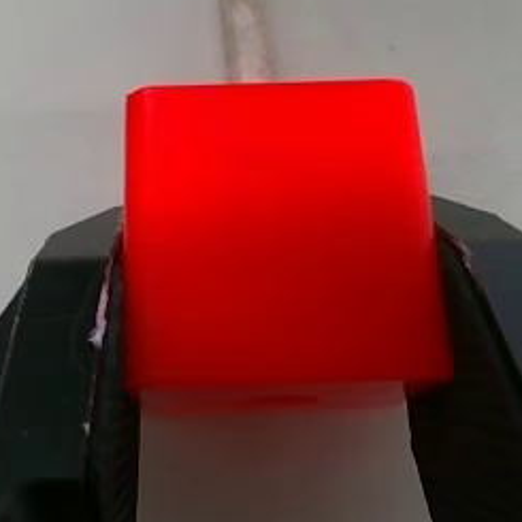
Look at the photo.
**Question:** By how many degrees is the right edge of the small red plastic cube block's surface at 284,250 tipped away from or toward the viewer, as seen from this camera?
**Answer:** away from the viewer by 4°

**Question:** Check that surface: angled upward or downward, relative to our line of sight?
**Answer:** upward

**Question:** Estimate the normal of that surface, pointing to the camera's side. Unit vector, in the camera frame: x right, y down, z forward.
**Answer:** [0.05, -0.24, -0.97]

